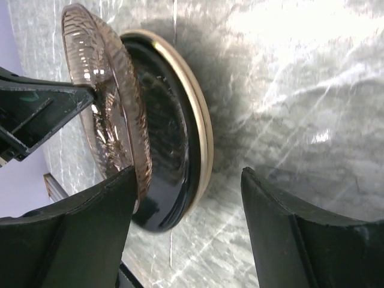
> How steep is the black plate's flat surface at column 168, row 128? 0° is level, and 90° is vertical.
3°.
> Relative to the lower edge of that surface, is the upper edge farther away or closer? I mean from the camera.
Closer.
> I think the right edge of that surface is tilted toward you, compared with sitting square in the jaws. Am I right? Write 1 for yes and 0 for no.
1
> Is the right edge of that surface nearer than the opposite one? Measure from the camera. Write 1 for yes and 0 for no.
1
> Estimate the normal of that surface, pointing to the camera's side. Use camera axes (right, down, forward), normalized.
x=-0.74, y=0.24, z=-0.63
